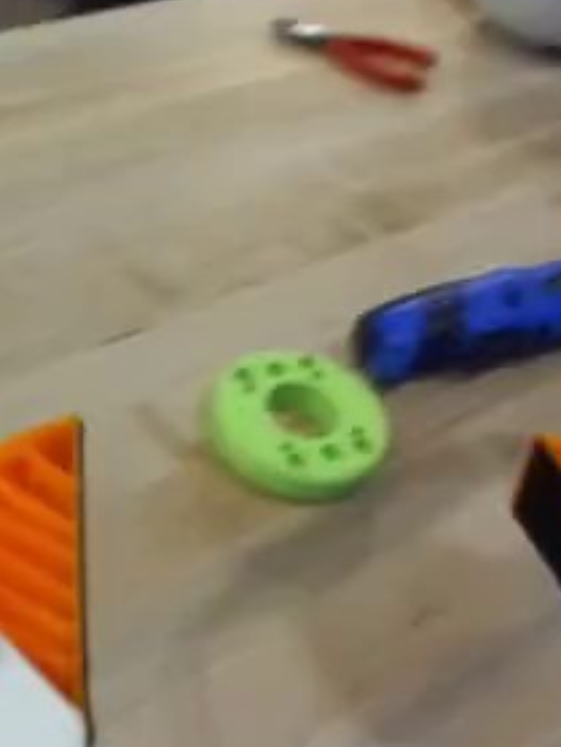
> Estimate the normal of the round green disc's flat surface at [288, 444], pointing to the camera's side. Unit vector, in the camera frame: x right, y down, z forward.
[0.26, -0.67, -0.70]
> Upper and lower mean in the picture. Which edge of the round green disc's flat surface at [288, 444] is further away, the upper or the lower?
The upper edge
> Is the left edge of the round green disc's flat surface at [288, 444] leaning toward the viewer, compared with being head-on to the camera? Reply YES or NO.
YES
